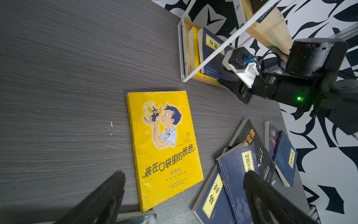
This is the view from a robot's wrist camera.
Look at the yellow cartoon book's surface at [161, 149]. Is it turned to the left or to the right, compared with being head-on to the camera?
right

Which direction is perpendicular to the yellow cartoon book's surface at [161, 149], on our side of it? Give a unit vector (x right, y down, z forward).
[0.47, -0.24, -0.85]

